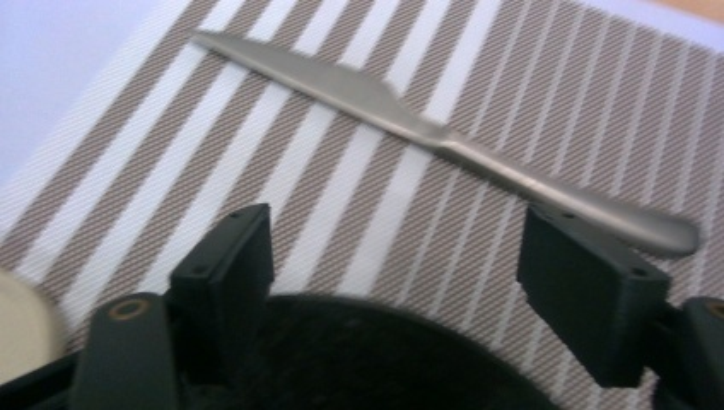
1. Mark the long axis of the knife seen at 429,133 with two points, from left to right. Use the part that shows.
196,22 and 688,257
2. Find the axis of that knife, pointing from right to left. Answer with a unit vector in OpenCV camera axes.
x=-0.88, y=-0.46, z=0.13
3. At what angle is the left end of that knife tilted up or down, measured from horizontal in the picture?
25 deg up
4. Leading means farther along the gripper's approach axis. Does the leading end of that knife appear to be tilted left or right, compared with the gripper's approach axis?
left
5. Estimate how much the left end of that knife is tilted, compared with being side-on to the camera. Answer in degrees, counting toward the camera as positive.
-5
